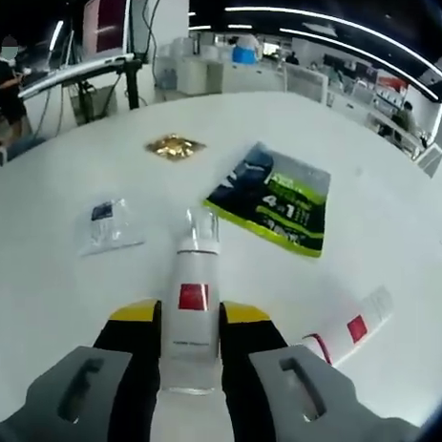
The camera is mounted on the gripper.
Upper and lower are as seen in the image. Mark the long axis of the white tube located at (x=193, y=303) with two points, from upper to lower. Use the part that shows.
(x=201, y=211) and (x=183, y=393)
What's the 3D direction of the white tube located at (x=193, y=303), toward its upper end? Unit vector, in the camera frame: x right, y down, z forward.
(-0.01, -0.73, 0.68)
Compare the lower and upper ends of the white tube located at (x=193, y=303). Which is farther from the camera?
Upper.
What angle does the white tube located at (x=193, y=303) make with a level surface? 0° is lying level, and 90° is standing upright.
1°.
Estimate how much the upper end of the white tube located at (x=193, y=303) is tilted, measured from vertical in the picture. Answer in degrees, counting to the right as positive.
6
